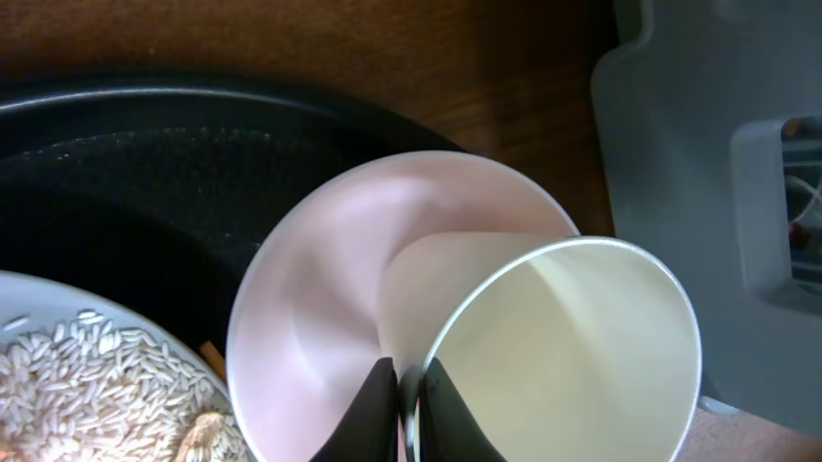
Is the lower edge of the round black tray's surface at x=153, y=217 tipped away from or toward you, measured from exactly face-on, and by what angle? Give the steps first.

Normal (right, down, forward): (0.26, 0.14, -0.95)
Result: 6 degrees away from me

